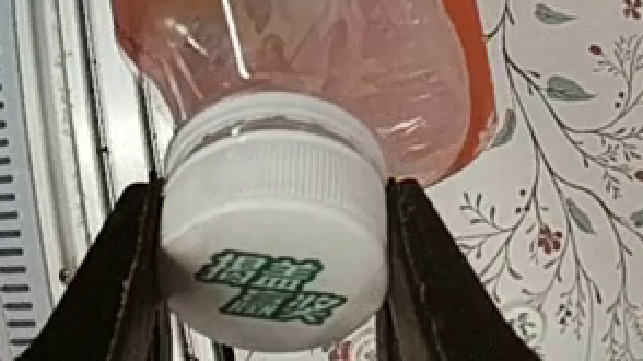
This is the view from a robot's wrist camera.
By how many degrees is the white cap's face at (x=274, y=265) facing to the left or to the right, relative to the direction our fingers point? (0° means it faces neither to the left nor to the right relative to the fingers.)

To the left by 2°

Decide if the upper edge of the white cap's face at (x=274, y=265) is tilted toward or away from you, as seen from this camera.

Toward me

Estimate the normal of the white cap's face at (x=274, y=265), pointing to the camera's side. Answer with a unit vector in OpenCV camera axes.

(0.03, 0.58, -0.82)

